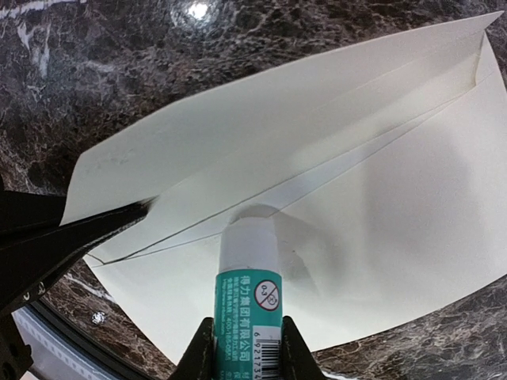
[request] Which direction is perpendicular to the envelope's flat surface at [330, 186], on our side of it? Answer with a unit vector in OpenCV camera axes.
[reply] (-0.17, 0.36, -0.91)
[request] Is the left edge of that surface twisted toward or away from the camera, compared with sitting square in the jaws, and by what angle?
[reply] away by 11°
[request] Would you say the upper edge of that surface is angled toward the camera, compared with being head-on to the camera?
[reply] yes
